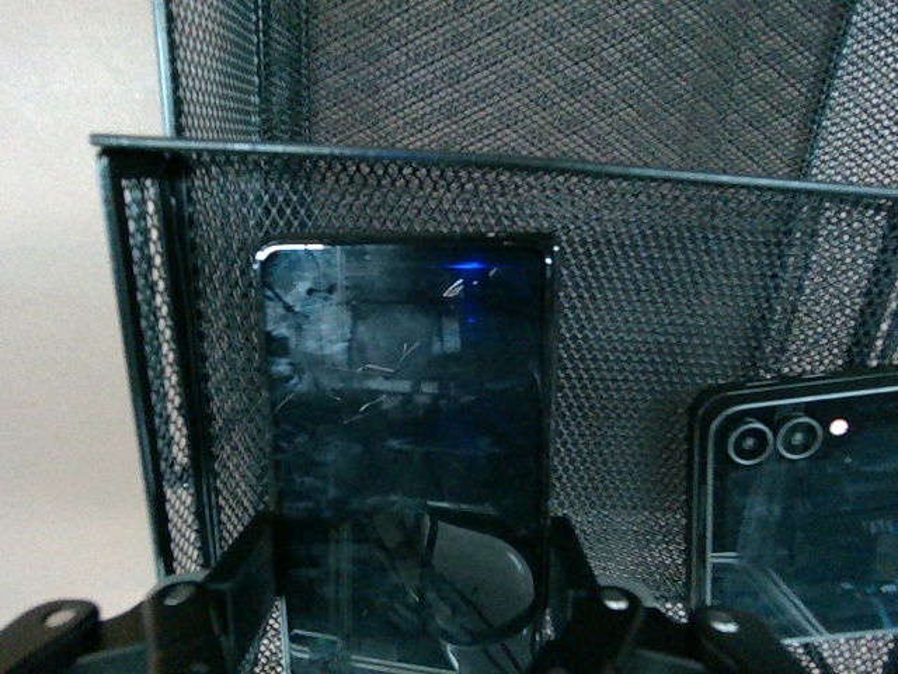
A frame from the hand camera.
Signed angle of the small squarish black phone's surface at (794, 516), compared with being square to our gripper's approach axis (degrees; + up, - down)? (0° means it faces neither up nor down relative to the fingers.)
-10
